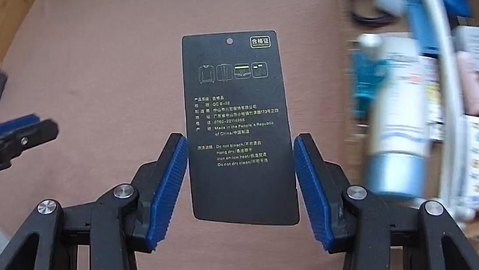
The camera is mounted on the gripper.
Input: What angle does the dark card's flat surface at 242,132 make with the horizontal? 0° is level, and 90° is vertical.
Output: 18 degrees
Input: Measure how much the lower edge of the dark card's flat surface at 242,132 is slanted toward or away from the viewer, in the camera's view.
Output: 2 degrees toward the viewer
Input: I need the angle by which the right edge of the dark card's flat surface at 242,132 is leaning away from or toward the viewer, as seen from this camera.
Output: 0 degrees
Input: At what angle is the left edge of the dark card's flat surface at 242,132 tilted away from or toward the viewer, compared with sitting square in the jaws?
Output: 1 degree away from the viewer
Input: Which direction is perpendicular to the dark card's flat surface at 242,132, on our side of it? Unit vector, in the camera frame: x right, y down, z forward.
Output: [-0.02, -0.02, -1.00]
